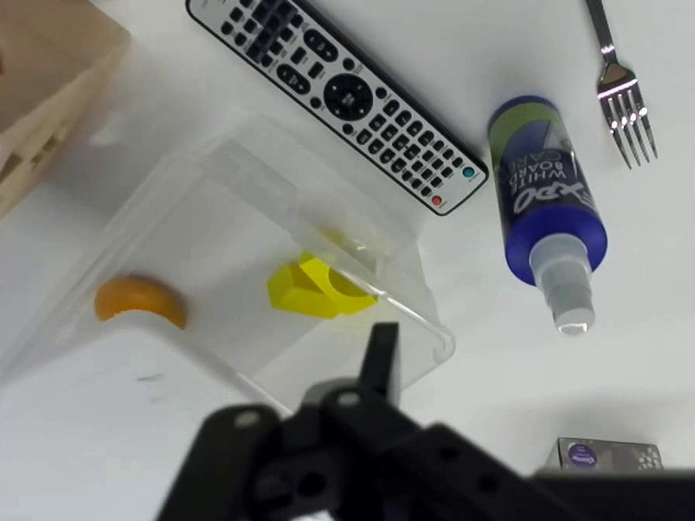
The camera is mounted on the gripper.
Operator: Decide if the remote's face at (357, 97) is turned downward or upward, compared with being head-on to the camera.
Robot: Downward
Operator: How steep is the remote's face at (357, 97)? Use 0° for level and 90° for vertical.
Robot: 1 degree
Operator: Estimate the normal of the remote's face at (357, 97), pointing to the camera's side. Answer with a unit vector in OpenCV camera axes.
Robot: (-0.10, 0.60, -0.79)
